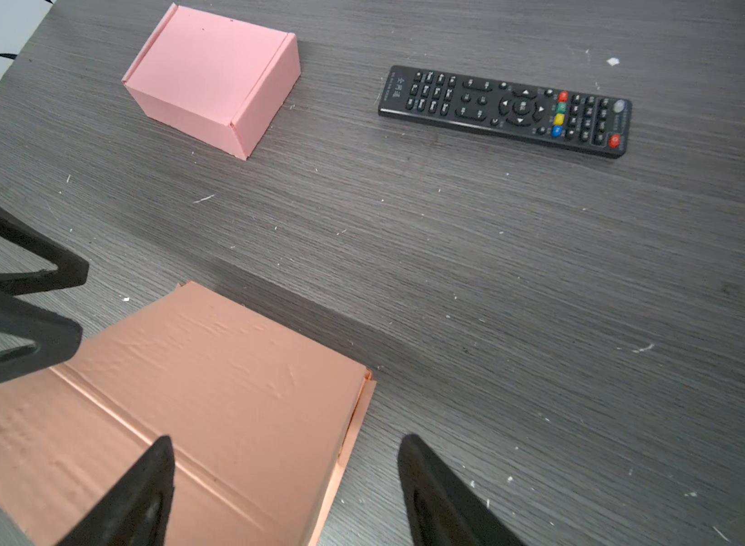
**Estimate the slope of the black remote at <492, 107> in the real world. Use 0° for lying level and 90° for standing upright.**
5 degrees

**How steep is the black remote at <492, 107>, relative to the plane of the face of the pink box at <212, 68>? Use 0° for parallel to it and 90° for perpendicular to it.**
4 degrees

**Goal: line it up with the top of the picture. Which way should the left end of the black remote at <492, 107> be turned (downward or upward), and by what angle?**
turn it 9 degrees downward

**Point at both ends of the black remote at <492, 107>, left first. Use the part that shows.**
<382, 89> and <639, 130>

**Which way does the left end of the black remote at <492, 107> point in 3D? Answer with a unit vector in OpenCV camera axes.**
(-0.96, -0.29, -0.01)

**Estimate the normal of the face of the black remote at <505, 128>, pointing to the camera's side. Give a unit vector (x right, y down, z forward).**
(0.08, -0.24, -0.97)

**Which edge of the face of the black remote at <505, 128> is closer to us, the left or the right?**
the left edge

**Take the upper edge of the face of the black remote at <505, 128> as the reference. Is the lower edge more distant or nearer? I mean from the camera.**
nearer

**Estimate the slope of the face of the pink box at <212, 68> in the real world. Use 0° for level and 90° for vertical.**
1 degree

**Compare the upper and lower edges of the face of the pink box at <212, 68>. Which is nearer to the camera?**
the lower edge

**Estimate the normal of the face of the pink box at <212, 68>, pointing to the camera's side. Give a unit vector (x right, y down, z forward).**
(0.02, -0.28, -0.96)

